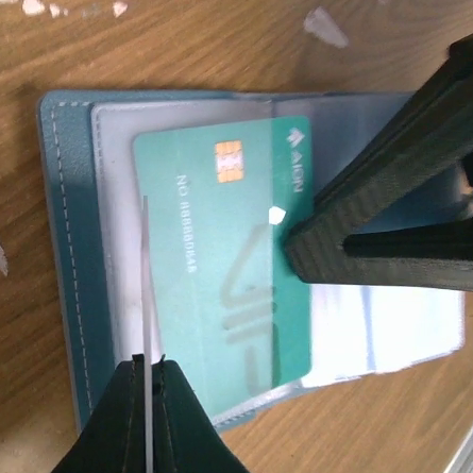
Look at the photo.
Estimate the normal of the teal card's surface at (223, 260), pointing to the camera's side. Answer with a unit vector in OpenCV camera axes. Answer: (0.53, 0.12, -0.84)
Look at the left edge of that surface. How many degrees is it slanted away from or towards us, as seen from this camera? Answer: Towards by 31 degrees.
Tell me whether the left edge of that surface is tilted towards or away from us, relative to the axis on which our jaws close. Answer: Towards.
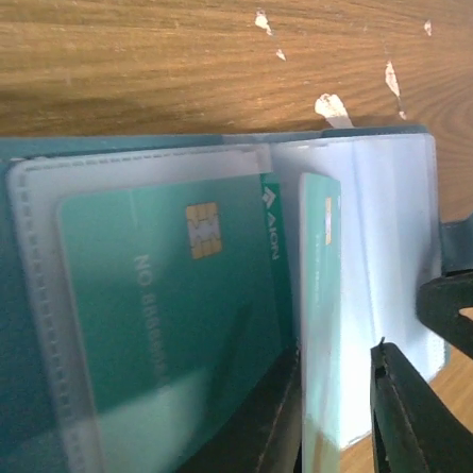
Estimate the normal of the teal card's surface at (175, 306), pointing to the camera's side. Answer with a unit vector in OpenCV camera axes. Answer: (0.52, 0.04, -0.86)
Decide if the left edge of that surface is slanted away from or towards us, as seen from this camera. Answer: Towards.
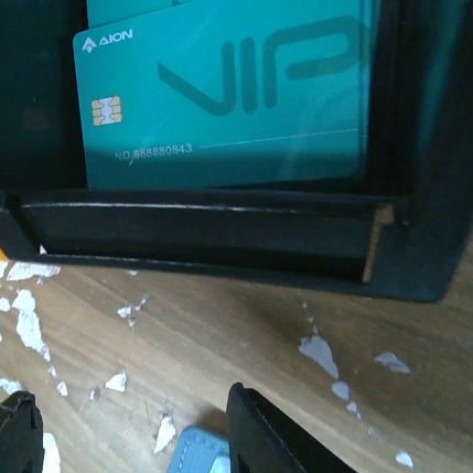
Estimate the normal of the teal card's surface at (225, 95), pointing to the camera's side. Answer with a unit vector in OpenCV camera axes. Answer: (-0.22, 0.07, -0.97)
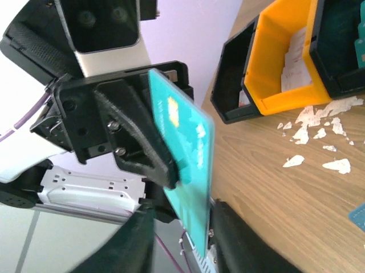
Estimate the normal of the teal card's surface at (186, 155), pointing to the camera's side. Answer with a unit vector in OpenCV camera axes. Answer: (-0.88, 0.28, -0.38)
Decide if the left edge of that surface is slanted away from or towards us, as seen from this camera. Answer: Away.
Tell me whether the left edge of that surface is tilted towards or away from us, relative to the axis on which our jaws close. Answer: Away.
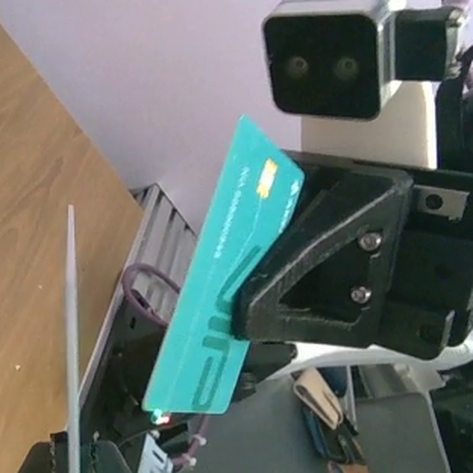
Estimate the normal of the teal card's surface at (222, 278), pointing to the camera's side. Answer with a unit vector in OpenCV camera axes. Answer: (0.86, 0.21, -0.46)
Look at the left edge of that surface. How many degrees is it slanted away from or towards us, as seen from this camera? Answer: Towards by 61 degrees.
